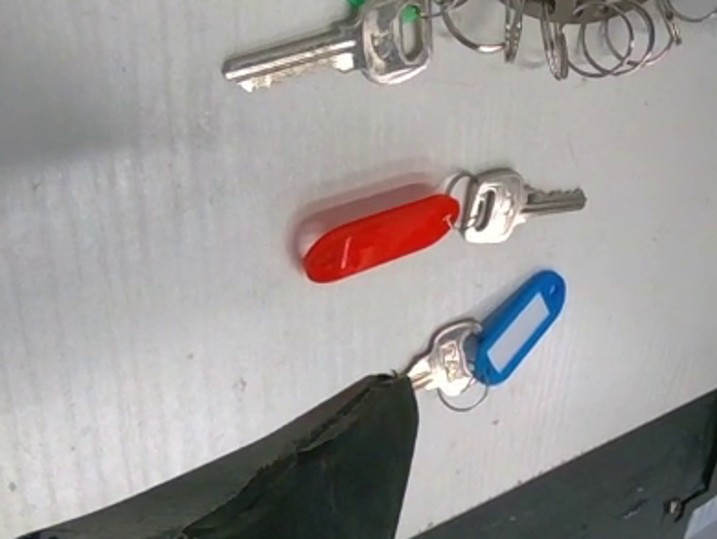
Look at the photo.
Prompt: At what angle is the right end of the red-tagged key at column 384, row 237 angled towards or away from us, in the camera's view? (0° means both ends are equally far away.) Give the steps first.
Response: Ends: right column 460, row 208; left column 304, row 267
Axis, left to right (right, down, forward): (0.86, -0.36, 0.36)
Result: 24 degrees away

